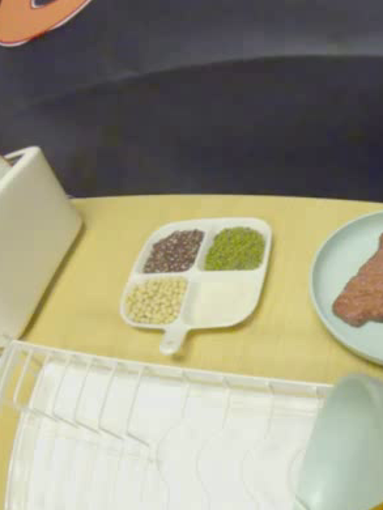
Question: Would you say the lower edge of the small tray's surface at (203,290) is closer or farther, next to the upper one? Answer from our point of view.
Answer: closer

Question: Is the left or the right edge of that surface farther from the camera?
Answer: left

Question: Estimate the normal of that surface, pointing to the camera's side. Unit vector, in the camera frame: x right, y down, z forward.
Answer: (-0.30, -0.70, -0.64)

